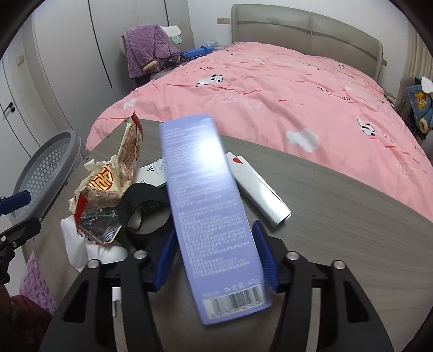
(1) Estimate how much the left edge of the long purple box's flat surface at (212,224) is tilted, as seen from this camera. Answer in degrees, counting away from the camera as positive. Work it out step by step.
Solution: Normal (right, down, forward): (0.05, -0.44, -0.90)
Result: -2
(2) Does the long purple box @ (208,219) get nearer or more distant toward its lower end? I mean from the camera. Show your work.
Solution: Ends: lower (233,319); upper (187,116)
Axis, upper to lower (right, down, forward): (0.22, 0.88, -0.42)
Result: Nearer.
